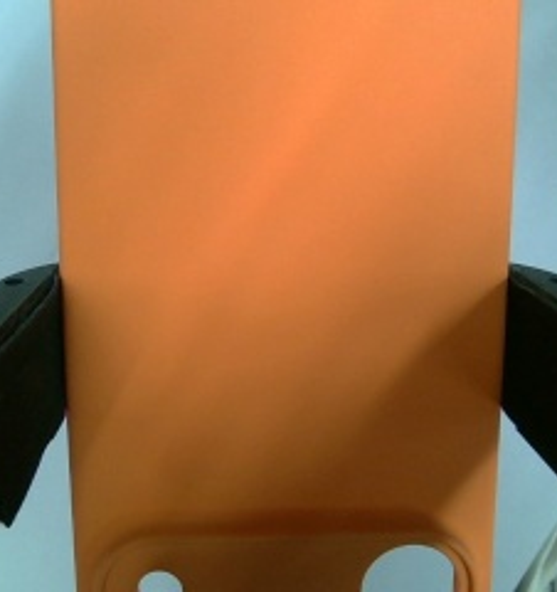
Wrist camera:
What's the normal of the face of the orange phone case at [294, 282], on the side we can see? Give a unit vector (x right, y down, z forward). x=0.08, y=0.11, z=-0.99
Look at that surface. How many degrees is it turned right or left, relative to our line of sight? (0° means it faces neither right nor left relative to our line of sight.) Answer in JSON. {"direction": "right", "degrees": 7}
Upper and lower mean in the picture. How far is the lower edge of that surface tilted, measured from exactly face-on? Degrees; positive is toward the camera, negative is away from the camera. -5
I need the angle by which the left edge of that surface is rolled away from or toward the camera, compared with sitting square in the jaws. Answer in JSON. {"direction": "toward", "degrees": 1}
